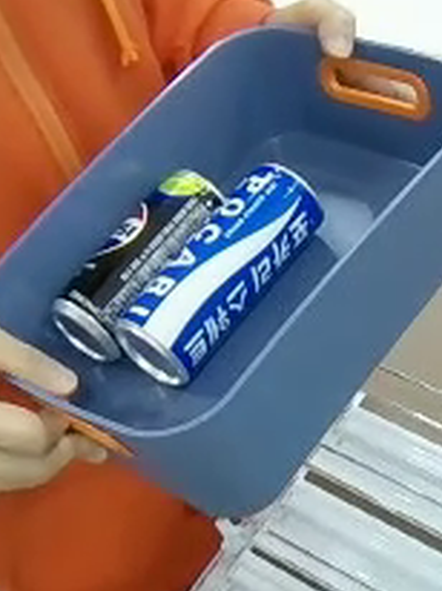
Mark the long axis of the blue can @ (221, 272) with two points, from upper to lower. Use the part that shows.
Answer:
(305, 182) and (139, 365)
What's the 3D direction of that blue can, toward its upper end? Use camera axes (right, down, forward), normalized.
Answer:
[0.61, -0.69, 0.39]
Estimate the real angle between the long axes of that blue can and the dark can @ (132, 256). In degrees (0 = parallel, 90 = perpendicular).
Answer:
3°.
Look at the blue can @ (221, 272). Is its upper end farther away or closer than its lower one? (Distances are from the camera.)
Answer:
Farther away.
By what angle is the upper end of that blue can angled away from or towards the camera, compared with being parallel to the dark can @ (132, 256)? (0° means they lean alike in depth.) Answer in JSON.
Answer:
{"direction": "away", "degrees": 3}
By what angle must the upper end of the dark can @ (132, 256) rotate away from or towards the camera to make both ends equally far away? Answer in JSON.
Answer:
{"turn": "towards", "degrees": 18}
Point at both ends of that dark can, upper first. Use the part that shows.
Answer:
(205, 177) and (61, 337)
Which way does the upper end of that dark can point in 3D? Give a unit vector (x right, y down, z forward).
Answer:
[0.61, -0.72, 0.34]
